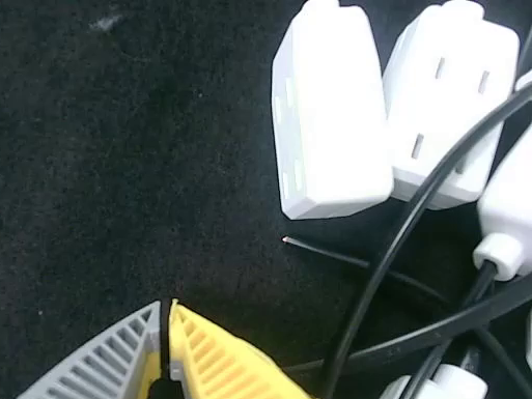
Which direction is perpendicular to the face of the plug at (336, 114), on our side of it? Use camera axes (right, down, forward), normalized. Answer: x=0.30, y=-0.15, z=-0.94
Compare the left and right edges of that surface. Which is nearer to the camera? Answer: Left.
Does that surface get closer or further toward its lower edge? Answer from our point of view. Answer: Closer.
